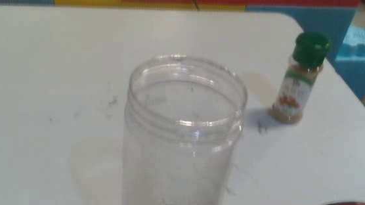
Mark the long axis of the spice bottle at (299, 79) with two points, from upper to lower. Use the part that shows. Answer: (316, 33) and (283, 122)
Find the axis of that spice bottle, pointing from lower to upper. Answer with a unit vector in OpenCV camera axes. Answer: (0.12, -0.82, -0.55)
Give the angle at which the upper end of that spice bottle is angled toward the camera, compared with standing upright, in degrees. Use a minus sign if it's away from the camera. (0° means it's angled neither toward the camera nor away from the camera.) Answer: -2
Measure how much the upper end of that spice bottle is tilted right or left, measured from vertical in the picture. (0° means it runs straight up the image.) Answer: 20° right
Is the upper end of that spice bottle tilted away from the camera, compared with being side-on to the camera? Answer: No
